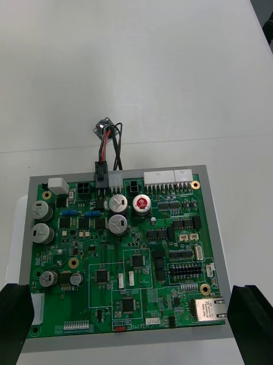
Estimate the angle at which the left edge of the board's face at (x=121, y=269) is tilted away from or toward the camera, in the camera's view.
4 deg away.

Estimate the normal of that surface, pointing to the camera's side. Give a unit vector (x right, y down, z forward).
x=-0.01, y=-0.35, z=-0.94

